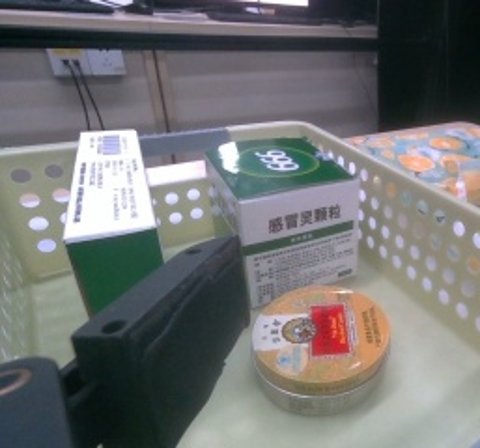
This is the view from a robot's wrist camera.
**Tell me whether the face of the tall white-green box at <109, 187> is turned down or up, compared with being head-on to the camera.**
up

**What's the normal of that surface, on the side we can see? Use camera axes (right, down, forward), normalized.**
x=-0.08, y=-0.88, z=-0.47

